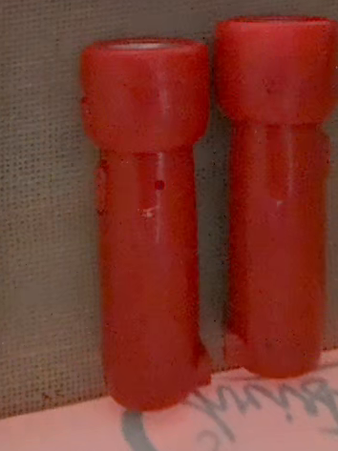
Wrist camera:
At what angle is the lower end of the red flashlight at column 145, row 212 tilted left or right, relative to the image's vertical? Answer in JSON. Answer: {"direction": "right", "degrees": 2}
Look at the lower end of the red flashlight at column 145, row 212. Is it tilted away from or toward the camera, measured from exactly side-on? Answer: away
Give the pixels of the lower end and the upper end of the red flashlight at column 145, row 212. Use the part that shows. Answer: column 151, row 409 and column 140, row 38
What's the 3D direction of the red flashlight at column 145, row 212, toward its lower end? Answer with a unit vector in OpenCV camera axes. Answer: [0.03, 0.90, 0.43]
